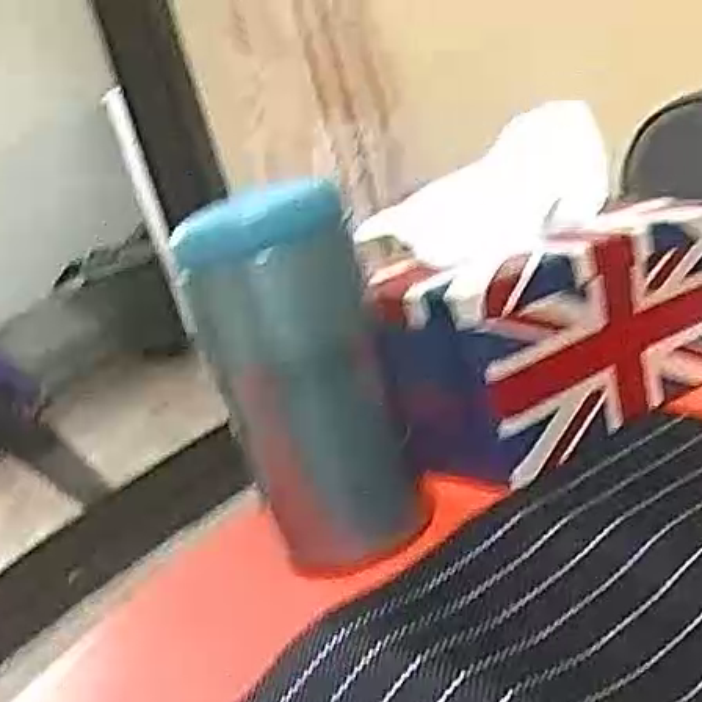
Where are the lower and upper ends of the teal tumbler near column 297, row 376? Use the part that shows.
column 358, row 563 and column 240, row 193
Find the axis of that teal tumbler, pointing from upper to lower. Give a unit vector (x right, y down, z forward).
x=0.27, y=0.92, z=0.29
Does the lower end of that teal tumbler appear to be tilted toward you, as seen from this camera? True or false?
false
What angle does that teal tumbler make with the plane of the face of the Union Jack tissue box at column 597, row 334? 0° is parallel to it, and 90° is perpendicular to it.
1 degree
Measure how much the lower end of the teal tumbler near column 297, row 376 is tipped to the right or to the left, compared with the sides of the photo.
18 degrees right
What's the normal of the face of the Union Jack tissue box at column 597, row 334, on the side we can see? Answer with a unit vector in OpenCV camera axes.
x=0.60, y=0.07, z=-0.80
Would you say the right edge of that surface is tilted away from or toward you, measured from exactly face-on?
away
